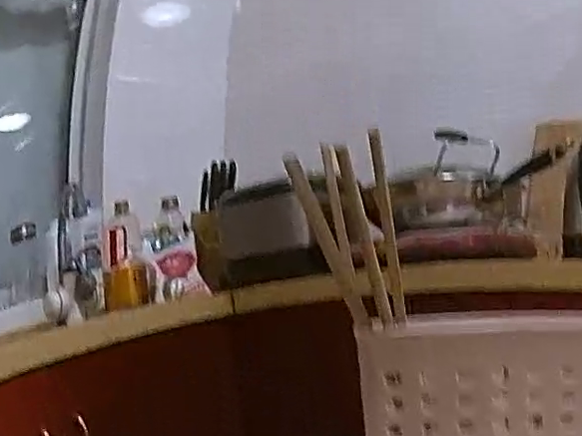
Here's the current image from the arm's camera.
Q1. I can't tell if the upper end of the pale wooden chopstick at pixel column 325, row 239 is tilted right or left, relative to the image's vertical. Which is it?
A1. Left.

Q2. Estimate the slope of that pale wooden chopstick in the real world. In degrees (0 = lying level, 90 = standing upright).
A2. 67°.

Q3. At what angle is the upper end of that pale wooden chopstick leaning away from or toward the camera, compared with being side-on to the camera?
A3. Toward by 6°.

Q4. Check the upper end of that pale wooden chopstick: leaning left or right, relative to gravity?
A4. Left.

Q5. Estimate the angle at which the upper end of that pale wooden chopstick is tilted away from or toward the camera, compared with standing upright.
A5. Toward by 11°.

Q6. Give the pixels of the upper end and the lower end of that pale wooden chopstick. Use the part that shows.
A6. column 287, row 155 and column 364, row 323

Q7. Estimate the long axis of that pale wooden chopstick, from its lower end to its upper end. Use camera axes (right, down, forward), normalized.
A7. [-0.43, -0.90, -0.05]

